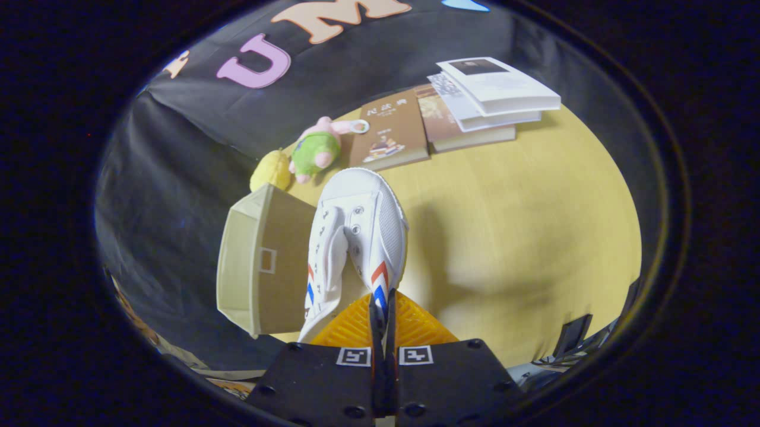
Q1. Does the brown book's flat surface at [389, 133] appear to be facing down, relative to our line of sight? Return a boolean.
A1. False

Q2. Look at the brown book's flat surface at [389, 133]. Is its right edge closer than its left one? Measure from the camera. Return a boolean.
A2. True

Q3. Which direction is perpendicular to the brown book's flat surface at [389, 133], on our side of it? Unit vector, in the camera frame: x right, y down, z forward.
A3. [-0.49, -0.34, -0.80]

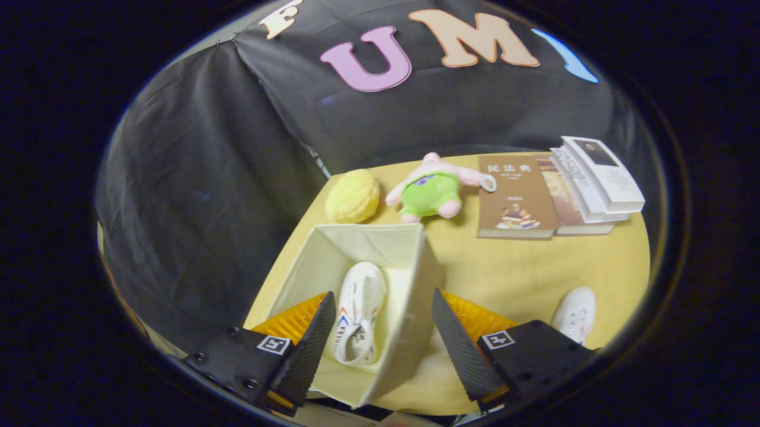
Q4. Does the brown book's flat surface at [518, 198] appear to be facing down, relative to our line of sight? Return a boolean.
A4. False

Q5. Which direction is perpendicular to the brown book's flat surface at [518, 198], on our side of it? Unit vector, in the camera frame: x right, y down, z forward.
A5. [-0.41, -0.64, -0.65]

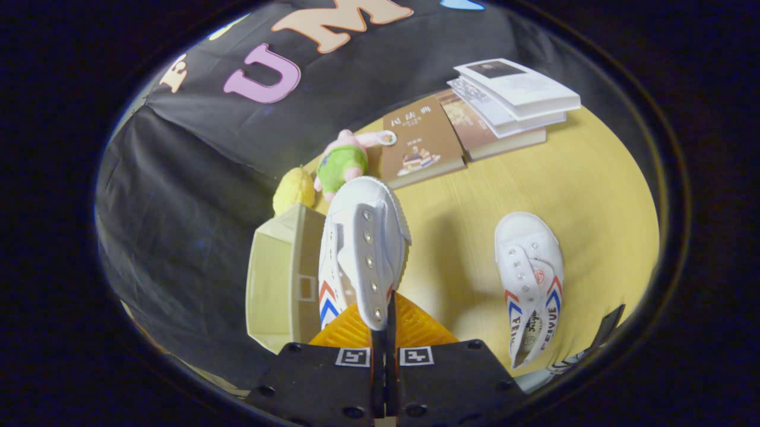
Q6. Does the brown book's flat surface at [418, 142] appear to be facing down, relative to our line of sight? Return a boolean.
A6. False

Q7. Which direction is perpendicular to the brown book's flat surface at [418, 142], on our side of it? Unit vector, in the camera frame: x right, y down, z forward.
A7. [-0.59, -0.37, -0.72]

